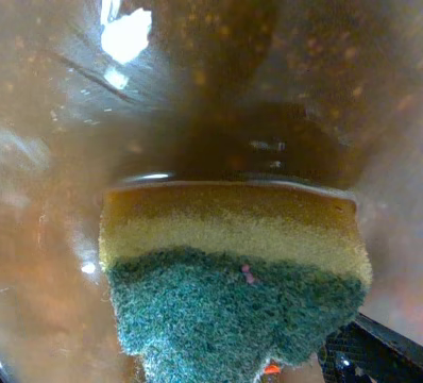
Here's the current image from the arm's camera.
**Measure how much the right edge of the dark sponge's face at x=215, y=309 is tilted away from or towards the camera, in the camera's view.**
1 degree away from the camera

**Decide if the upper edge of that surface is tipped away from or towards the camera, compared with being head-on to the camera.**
towards the camera

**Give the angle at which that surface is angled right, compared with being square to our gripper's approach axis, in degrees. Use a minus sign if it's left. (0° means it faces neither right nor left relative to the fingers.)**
-9

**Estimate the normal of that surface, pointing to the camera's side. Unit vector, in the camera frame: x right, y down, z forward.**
(0.02, 0.26, -0.97)

